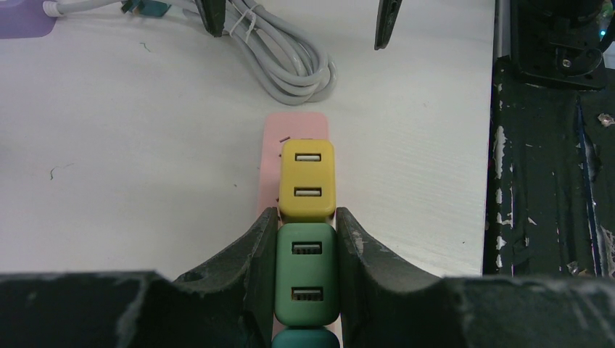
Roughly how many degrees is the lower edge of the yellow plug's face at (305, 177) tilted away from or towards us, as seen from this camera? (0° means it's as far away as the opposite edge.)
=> Towards by 27°
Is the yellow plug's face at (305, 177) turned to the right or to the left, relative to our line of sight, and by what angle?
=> Left by 1°
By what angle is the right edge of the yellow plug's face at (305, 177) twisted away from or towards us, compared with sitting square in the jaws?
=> 0°
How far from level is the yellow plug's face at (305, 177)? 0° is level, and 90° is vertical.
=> 1°
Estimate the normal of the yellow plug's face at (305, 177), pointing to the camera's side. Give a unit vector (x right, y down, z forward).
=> x=-0.02, y=-0.47, z=-0.88
